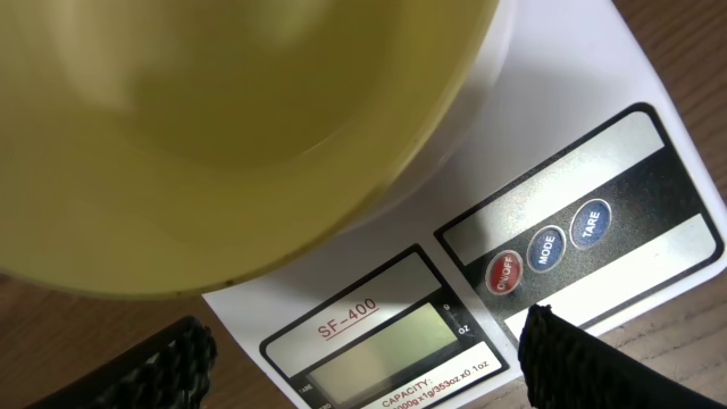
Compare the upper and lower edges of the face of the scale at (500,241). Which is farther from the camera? lower
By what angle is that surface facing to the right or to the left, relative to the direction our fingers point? left by 4°
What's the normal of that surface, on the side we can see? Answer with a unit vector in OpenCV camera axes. x=-0.07, y=0.26, z=-0.96
